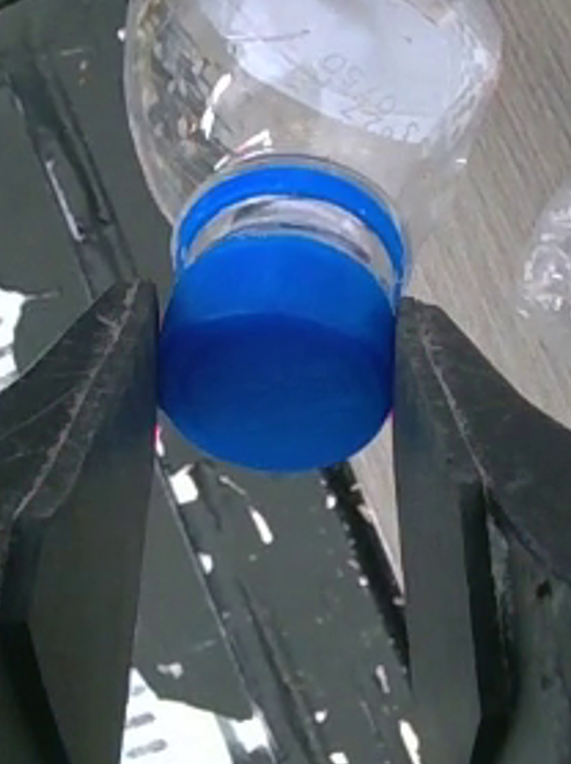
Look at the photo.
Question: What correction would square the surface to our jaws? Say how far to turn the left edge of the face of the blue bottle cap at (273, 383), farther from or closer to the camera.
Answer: turn it closer to the camera by 2°

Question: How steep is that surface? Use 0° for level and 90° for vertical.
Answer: 31°

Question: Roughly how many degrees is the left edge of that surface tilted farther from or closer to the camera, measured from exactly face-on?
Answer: farther by 4°

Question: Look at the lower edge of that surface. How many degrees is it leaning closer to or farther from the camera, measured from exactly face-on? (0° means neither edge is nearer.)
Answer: farther by 36°

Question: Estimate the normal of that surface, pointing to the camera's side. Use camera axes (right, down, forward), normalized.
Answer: (-0.05, 0.59, -0.81)

